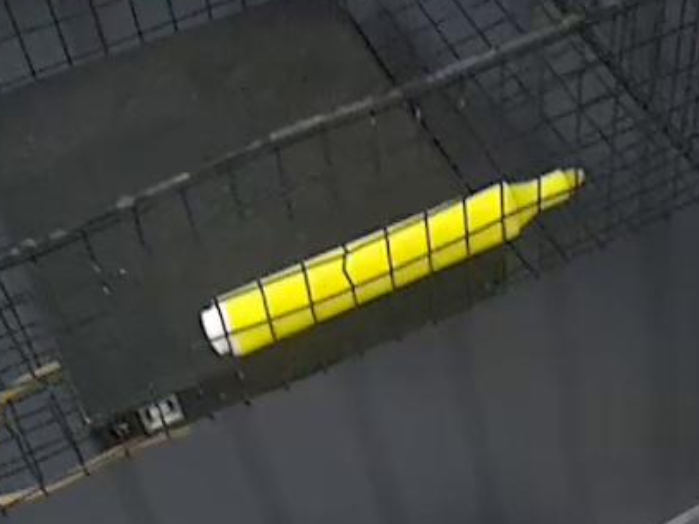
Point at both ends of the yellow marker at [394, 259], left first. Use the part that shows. [206, 339] and [582, 178]
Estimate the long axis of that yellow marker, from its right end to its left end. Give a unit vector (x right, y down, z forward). [-0.90, 0.36, -0.26]
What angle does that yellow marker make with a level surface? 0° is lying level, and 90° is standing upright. 2°.
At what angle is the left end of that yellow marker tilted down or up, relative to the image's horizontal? Down by 23°.
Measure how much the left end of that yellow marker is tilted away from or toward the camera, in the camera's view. Toward by 18°.
